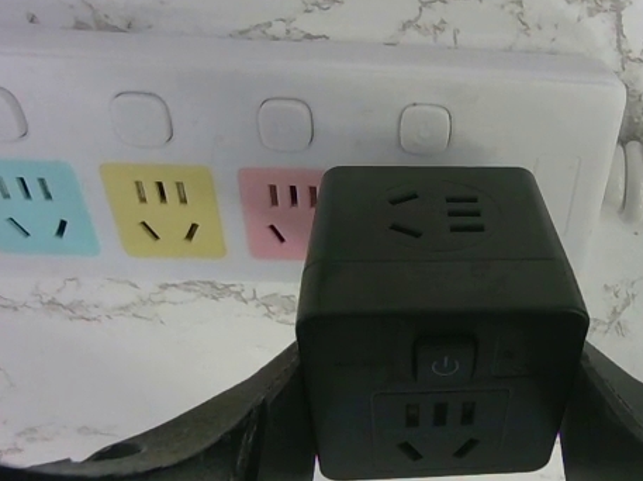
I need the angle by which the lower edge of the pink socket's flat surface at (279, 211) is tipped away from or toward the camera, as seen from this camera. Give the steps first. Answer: Normal (right, down, forward): x=-0.14, y=0.52, z=-0.84
Result: Away from the camera by 29 degrees
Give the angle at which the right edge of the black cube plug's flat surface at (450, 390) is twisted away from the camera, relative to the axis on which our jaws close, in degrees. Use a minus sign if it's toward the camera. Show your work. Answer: Normal (right, down, forward): x=-0.12, y=0.53, z=-0.84
Line between the fingertips: x=0.97, y=-0.01, z=-0.23
Result: 4
